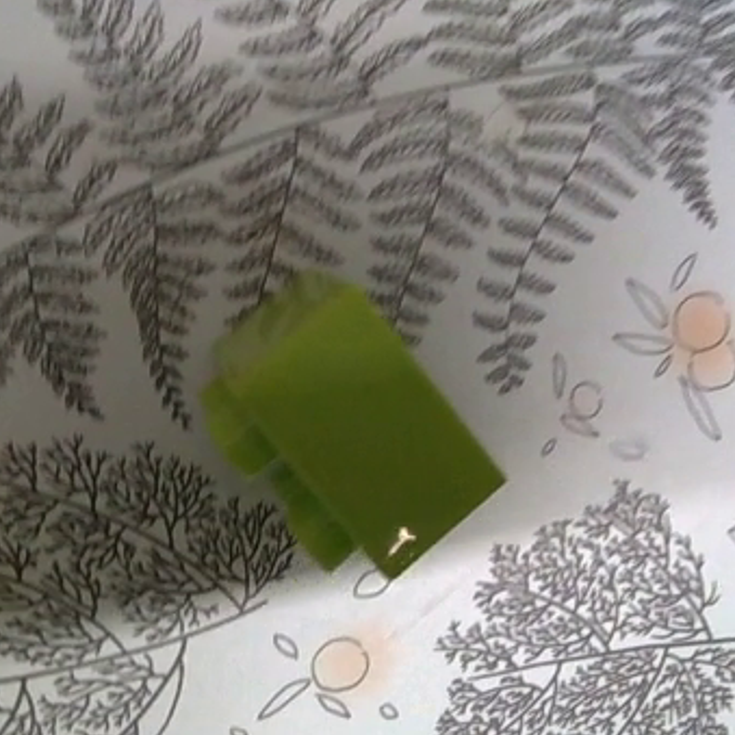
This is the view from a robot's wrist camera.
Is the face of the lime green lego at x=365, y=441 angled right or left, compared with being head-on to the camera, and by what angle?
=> 14 degrees right.
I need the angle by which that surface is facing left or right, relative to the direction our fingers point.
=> 14 degrees right.
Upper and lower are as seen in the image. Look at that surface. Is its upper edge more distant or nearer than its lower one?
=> Nearer.
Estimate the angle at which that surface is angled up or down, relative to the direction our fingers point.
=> 23 degrees up.
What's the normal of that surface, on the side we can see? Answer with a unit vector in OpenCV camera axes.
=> (0.24, 0.16, -0.96)
